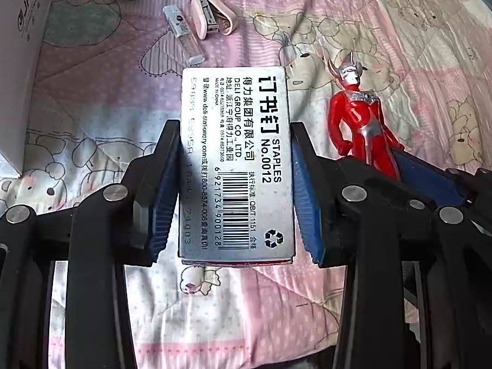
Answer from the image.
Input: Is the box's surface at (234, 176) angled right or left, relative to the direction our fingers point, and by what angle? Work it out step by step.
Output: Normal (right, down, forward): x=0.03, y=-0.04, z=-1.00
Fingers: x=-0.04, y=-0.64, z=0.77
Result: Left by 1°.
